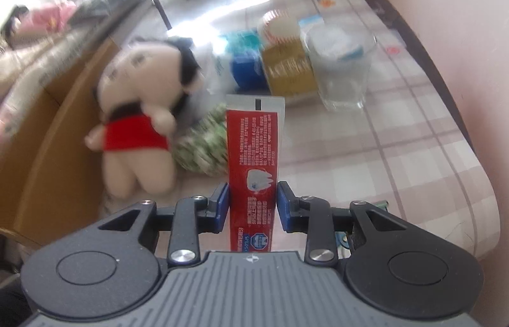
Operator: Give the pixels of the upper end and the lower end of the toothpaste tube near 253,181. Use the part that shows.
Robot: 256,110 and 250,252
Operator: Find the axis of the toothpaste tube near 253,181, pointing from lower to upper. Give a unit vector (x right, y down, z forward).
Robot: [0.04, -0.97, -0.23]
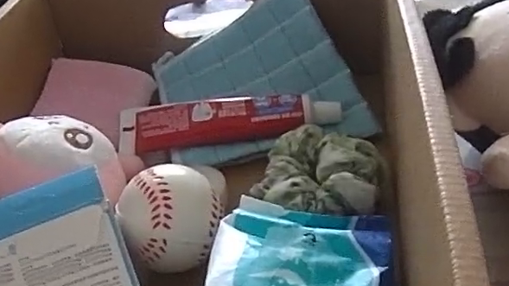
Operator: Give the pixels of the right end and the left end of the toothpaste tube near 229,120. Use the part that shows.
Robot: 341,106 and 118,137
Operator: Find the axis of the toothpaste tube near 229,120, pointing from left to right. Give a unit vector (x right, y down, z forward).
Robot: [0.99, -0.13, -0.03]
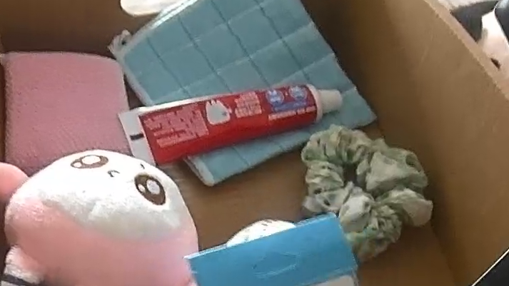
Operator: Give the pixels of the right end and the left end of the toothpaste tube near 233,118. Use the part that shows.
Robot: 341,96 and 126,145
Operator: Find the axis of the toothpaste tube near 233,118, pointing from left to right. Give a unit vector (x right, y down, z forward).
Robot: [0.91, -0.23, 0.33]
